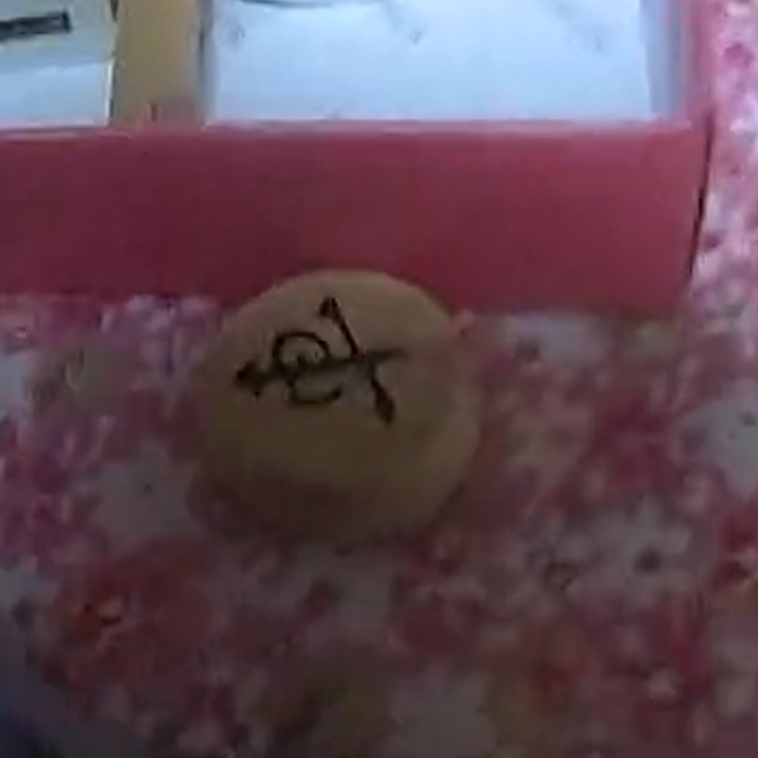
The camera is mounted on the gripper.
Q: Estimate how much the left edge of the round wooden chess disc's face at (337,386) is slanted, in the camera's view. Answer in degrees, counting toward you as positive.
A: -7
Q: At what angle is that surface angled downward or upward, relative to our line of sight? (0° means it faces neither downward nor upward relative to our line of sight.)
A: 32° up
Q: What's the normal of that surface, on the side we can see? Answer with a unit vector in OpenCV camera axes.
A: (-0.07, -0.53, -0.84)
